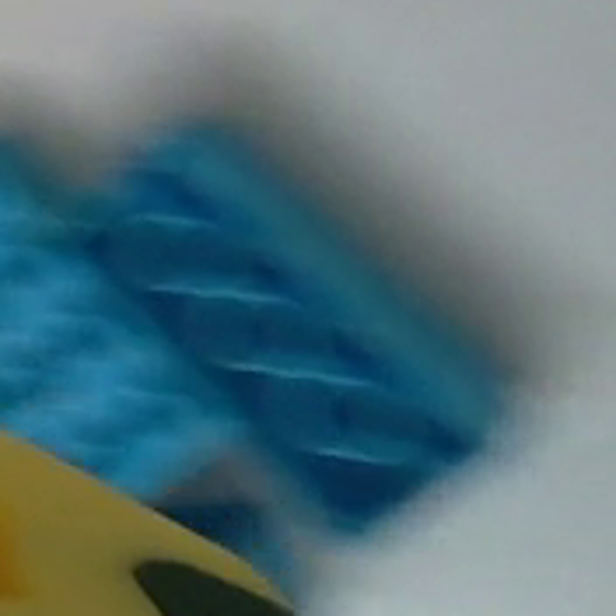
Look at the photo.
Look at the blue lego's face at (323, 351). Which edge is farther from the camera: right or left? Left.
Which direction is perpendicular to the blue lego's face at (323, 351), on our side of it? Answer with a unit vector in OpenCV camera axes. (-0.32, 0.22, -0.92)
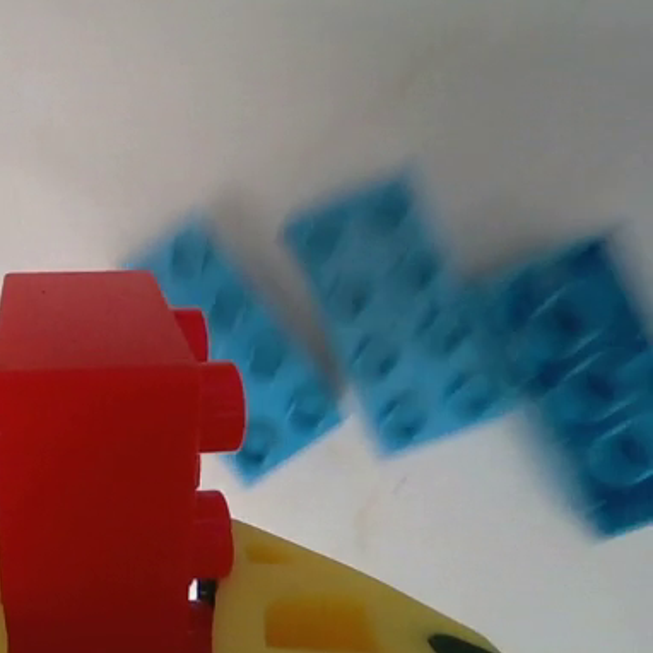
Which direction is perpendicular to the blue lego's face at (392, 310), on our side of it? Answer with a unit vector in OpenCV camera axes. (0.09, 0.06, -0.99)
